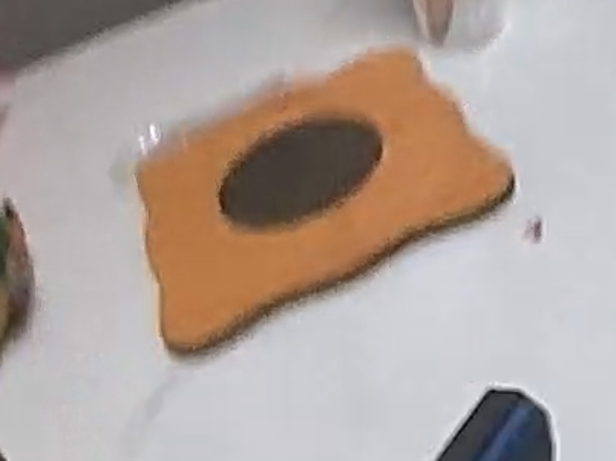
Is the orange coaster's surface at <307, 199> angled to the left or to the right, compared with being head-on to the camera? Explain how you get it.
Normal (right, down, forward): (-0.34, -0.75, -0.56)
Result: left
